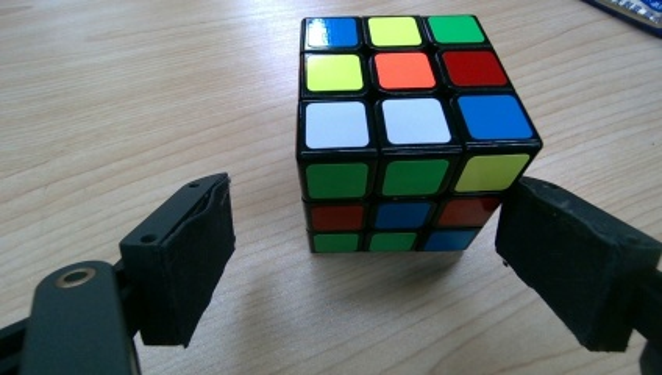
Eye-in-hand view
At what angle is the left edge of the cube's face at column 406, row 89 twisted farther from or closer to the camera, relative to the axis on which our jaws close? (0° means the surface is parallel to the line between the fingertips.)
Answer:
0°
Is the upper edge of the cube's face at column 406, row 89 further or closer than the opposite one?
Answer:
Further
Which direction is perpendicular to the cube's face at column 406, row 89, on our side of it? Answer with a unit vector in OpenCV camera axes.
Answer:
x=0.00, y=-0.49, z=-0.87
